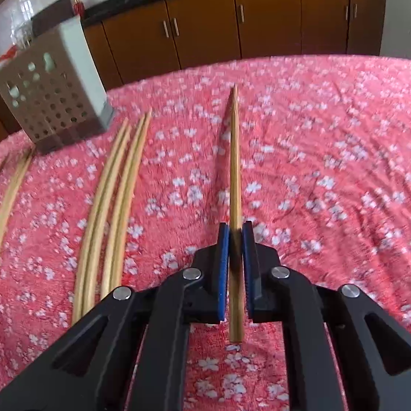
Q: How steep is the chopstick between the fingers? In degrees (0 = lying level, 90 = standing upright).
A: 1 degree
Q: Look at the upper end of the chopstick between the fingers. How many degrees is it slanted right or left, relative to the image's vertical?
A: 0 degrees
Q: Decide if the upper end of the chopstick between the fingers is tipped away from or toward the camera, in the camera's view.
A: Away
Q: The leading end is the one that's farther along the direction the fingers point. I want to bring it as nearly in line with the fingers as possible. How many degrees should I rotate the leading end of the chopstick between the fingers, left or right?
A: 0 degrees
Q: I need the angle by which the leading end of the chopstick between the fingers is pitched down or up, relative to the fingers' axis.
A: Up by 32 degrees
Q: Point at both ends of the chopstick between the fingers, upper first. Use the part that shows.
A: (234,84) and (236,342)
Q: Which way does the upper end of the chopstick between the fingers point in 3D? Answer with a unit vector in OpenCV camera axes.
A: [0.08, -0.82, 0.56]
